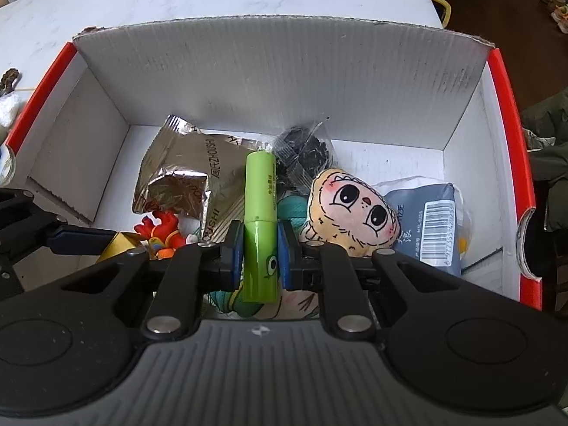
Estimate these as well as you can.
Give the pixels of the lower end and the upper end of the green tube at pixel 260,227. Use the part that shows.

262,302 and 259,151

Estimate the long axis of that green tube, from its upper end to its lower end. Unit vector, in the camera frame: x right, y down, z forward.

x=0.05, y=0.92, z=-0.39

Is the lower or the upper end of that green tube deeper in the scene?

upper

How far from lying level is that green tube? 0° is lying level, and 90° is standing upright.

3 deg

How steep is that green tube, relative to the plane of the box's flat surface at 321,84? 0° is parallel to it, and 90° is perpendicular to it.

77 deg

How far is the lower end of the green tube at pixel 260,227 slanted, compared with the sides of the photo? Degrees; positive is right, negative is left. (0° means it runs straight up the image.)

1

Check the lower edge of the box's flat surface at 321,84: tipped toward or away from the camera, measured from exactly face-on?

away

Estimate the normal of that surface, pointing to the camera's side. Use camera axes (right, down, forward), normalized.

x=-0.18, y=0.91, z=-0.37

